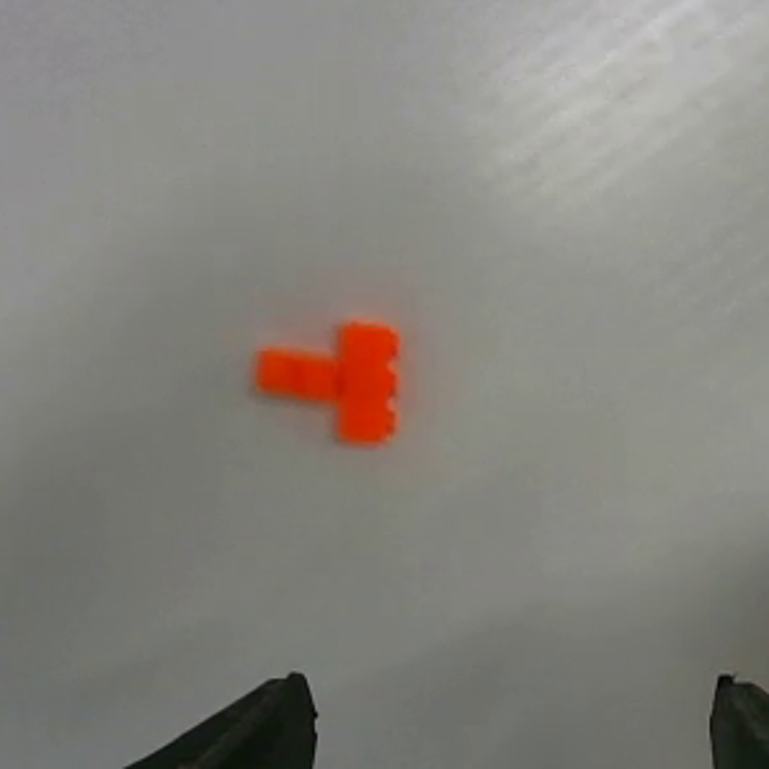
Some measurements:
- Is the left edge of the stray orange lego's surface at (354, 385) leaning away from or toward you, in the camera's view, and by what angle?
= 2 deg away
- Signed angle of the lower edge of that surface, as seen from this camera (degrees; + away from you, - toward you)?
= 8
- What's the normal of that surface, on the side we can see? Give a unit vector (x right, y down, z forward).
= (-0.01, 0.13, -0.99)
